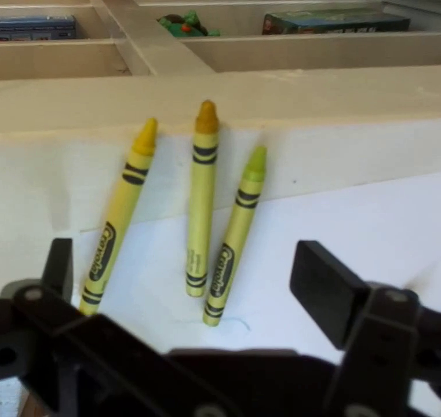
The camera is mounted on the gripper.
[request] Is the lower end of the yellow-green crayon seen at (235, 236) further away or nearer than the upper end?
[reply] Further away.
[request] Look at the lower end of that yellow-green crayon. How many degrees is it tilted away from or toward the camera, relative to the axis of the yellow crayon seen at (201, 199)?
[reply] Toward by 7 degrees.
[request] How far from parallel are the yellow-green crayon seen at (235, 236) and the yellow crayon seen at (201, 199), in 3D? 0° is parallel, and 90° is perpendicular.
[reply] 9 degrees.
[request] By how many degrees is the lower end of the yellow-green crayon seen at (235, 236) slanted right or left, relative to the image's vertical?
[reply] Left by 17 degrees.
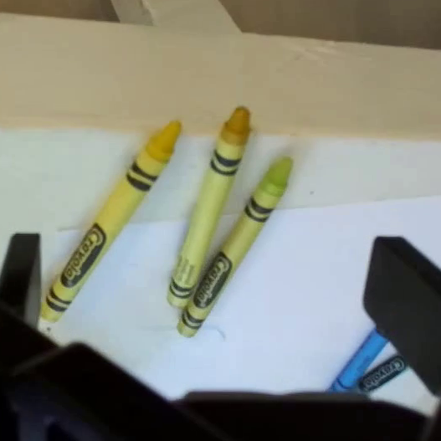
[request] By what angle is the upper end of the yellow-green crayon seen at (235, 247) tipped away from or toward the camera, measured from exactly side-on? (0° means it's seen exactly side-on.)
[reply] Toward by 38 degrees.
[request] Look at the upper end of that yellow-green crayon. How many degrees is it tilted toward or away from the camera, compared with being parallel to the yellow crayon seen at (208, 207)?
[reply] Away by 7 degrees.
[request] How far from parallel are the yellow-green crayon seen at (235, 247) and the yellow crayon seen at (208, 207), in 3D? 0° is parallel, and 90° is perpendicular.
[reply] 10 degrees.
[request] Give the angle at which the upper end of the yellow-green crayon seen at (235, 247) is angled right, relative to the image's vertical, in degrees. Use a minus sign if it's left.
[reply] 32
